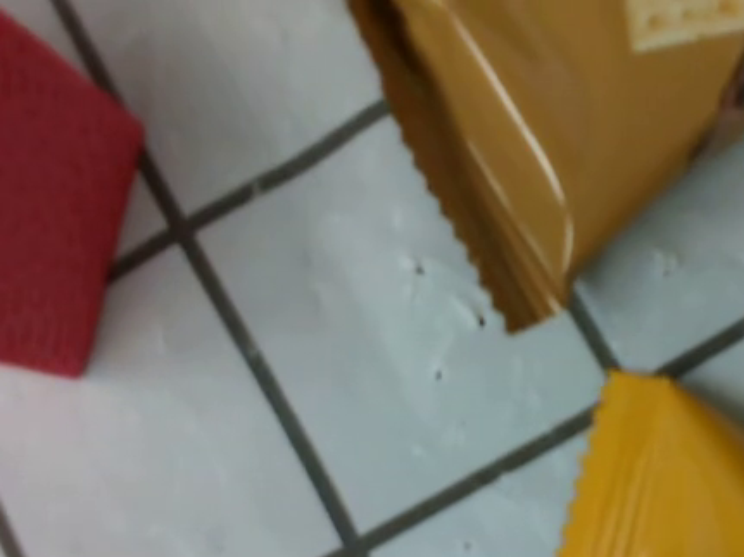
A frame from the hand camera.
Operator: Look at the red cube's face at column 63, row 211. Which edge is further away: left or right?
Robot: The right edge.
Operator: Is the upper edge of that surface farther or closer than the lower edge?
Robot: Closer.
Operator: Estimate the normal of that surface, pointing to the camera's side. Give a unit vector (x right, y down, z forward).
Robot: [0.94, 0.19, -0.29]
